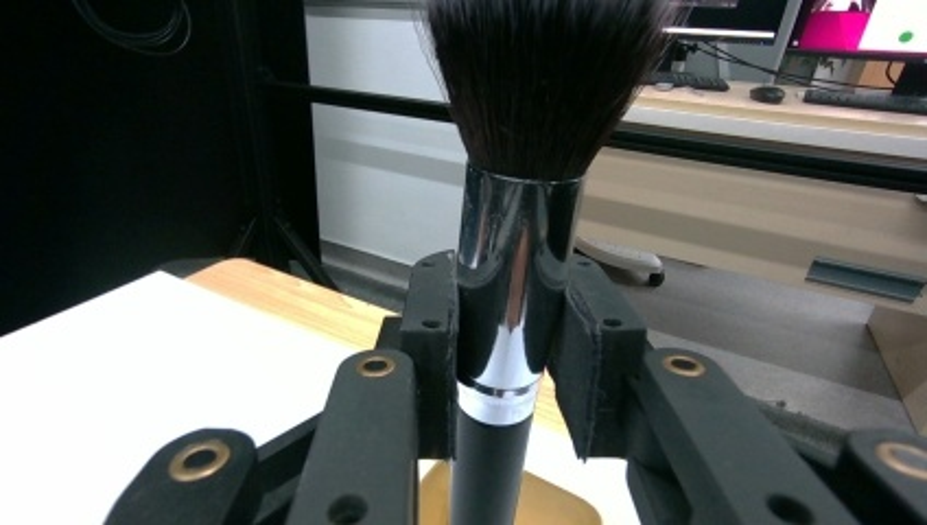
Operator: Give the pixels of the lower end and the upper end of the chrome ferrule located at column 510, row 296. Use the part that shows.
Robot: column 491, row 423 and column 528, row 172
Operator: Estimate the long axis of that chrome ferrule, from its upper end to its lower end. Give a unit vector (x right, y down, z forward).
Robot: [-0.09, 0.90, 0.43]
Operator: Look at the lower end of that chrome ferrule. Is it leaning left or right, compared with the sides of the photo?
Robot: left
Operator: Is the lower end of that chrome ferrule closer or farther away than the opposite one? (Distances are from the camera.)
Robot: farther away
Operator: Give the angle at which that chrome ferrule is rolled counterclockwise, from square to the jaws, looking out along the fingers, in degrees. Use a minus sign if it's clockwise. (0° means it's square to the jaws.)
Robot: -5
